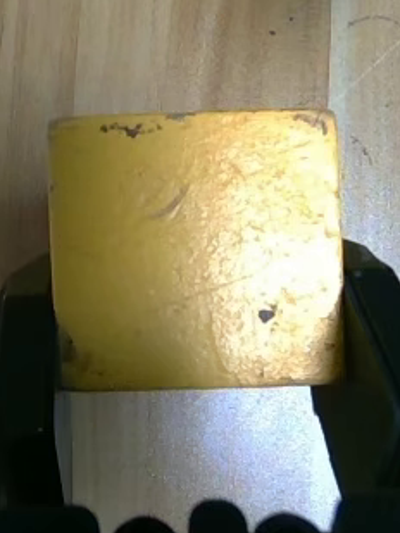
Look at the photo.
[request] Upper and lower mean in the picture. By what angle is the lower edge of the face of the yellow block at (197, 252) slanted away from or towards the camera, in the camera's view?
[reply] 0 degrees
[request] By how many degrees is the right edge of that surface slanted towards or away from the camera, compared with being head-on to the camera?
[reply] Away by 5 degrees
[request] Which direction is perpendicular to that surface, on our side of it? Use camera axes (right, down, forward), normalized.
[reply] [0.10, 0.02, -1.00]
